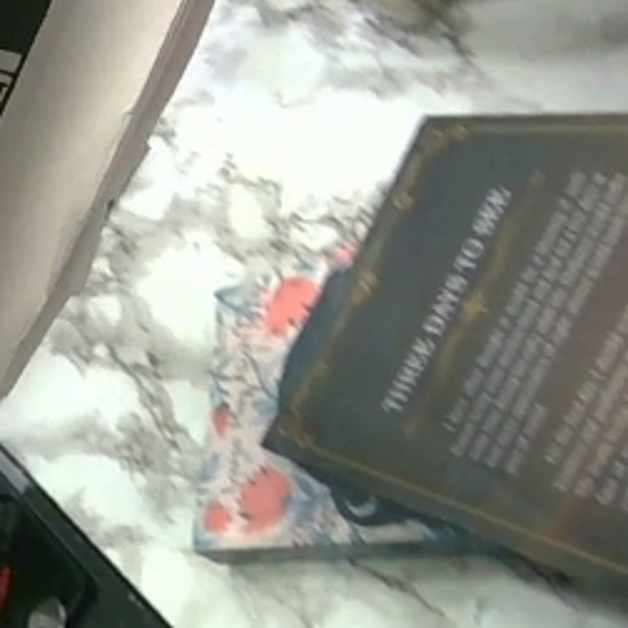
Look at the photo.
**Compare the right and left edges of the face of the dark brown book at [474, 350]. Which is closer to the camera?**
right

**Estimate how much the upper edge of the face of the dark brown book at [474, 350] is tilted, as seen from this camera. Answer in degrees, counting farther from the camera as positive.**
25

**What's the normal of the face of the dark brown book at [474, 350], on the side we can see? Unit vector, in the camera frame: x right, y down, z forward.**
[-0.61, -0.38, -0.70]

